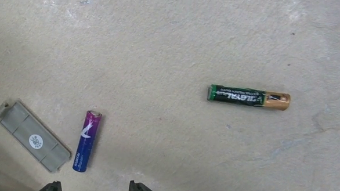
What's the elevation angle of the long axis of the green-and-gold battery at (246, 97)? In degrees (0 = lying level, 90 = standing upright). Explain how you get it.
Ends: right (290, 103); left (207, 92)
Axis, left to right (right, down, forward): x=0.98, y=0.16, z=0.10
Up: x=0.07, y=0.12, z=-0.99
Result: 1 deg
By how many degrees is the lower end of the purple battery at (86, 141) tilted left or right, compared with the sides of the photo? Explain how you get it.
Ends: lower (78, 171); upper (94, 111)
Result: Left by 15 deg
